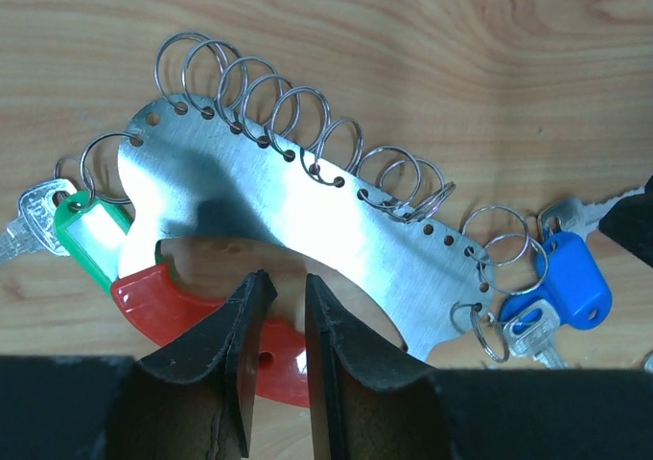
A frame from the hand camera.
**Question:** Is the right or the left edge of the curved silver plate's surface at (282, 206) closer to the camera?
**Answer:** Left

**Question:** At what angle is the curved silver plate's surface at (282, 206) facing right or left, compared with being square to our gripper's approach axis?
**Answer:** Right by 12 deg

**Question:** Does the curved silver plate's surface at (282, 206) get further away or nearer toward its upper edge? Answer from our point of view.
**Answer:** Nearer

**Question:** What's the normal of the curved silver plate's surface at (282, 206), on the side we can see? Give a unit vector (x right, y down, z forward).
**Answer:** x=0.26, y=0.20, z=-0.95

